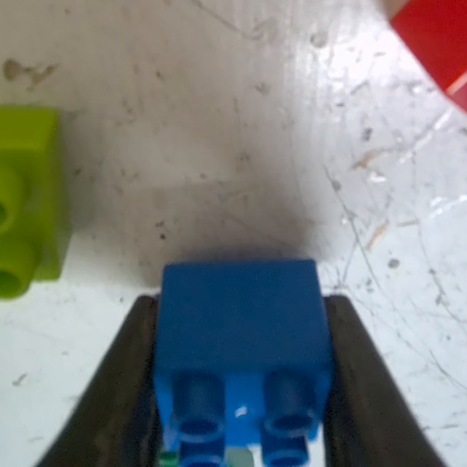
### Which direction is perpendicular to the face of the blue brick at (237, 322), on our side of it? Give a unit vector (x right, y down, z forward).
[0.04, -0.72, -0.69]

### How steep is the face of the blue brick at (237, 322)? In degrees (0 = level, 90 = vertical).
82°

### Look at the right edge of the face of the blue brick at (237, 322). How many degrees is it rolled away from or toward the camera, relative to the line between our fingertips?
away by 3°

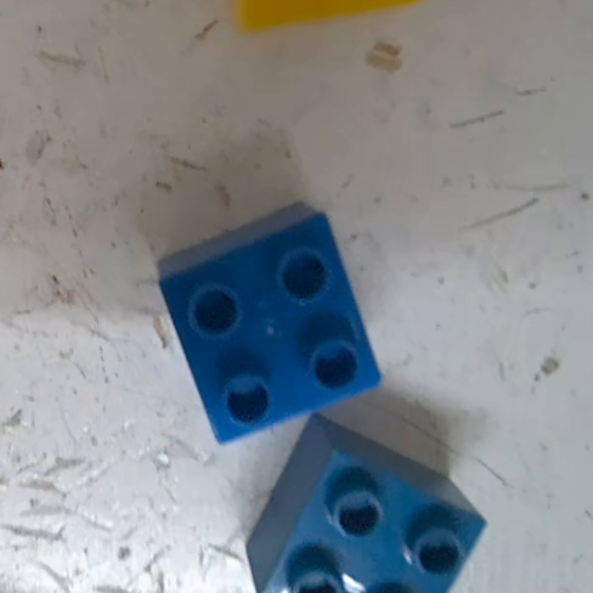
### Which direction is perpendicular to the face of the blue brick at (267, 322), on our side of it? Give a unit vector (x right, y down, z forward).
[0.25, 0.17, -0.95]

